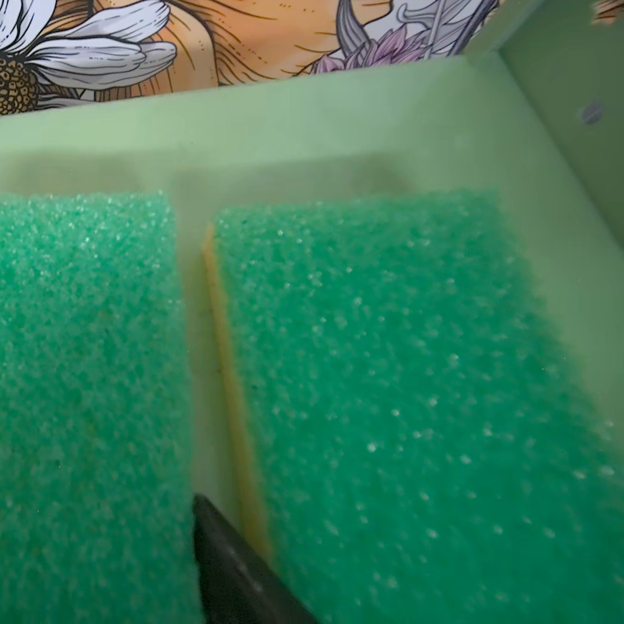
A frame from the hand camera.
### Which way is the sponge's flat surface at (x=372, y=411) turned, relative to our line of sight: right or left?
right

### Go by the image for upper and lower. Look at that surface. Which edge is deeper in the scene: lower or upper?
upper

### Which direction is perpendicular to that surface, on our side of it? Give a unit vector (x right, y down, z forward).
[0.38, -0.36, -0.85]

